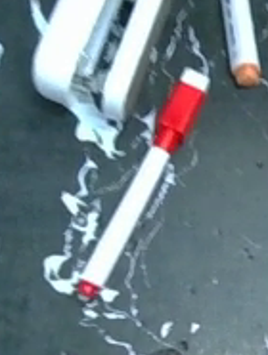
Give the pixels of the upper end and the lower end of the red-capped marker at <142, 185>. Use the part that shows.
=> <201, 74> and <83, 298>
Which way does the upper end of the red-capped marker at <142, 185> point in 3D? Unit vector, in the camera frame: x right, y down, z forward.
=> [0.44, -0.86, 0.26]
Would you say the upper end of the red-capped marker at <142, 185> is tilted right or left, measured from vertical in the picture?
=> Right
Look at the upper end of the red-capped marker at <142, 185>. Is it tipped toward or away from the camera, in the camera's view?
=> Away from the camera
